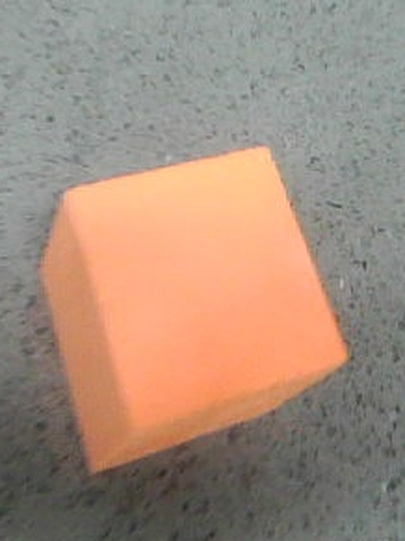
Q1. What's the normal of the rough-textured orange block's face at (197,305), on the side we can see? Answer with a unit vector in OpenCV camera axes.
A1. x=0.26, y=-0.34, z=-0.90

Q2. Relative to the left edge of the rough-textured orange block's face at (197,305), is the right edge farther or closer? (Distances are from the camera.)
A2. Farther

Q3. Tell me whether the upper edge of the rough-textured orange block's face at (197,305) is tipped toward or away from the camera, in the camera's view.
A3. Away

